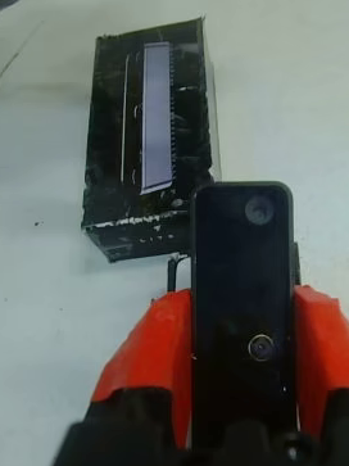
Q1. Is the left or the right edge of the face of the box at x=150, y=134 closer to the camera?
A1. Right.

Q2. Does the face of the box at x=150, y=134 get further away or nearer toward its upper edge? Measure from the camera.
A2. Further away.

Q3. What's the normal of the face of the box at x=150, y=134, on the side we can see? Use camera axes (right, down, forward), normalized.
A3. (-0.25, -0.54, -0.80)

